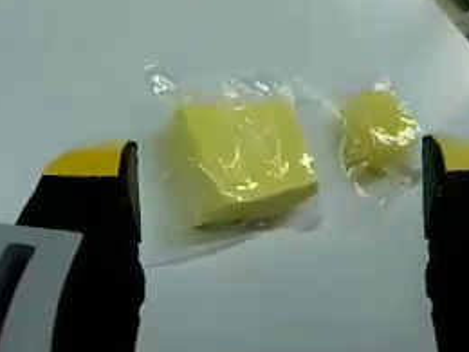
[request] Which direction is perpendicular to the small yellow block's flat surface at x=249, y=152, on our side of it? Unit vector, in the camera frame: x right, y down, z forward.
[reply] x=0.45, y=-0.40, z=-0.80
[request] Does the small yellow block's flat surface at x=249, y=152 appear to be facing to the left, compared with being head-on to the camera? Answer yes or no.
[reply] no
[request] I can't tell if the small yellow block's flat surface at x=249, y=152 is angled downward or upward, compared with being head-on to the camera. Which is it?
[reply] up
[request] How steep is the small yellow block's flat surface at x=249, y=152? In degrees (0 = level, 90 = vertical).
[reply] 1°
